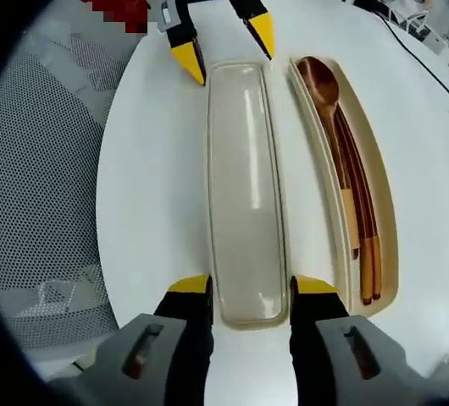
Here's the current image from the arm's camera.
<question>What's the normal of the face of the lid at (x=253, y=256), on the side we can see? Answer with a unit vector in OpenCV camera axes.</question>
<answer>(-0.13, -0.16, -0.98)</answer>
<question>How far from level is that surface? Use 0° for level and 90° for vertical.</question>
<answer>3°</answer>
